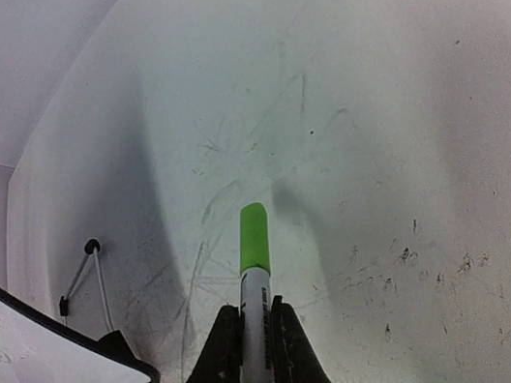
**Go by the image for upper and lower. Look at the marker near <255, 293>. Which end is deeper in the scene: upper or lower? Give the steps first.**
Ends: upper <254, 203>; lower <256, 382>
Axis, lower to upper (right, down, forward): (-0.01, -0.48, 0.88)
Result: the upper end

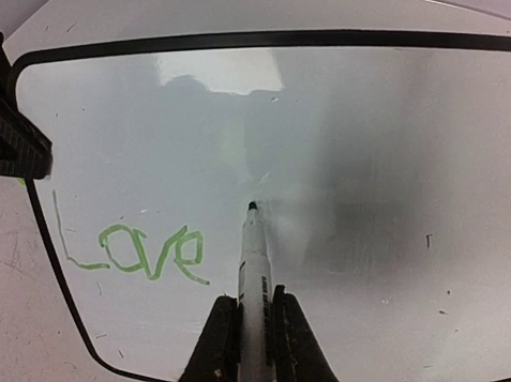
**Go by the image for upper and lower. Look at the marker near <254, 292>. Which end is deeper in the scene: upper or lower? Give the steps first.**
Ends: upper <253, 202>; lower <255, 381>
Axis, lower to upper (right, down, forward): (-0.01, -0.32, 0.95)
Result: the upper end

